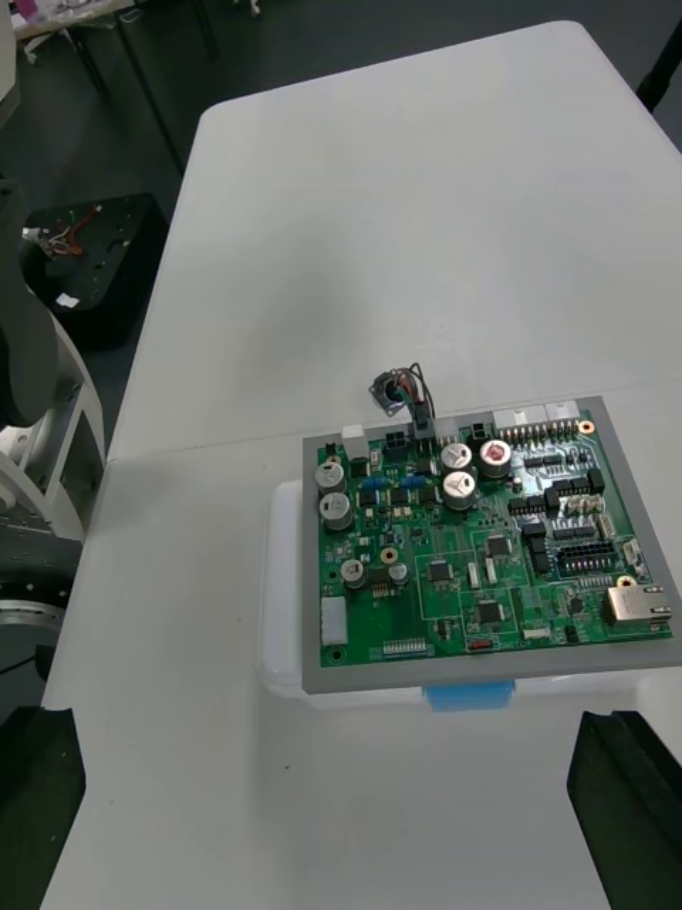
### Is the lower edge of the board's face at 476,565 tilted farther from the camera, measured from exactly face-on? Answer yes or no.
no

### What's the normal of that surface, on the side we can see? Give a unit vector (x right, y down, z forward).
x=-0.20, y=-0.53, z=-0.82

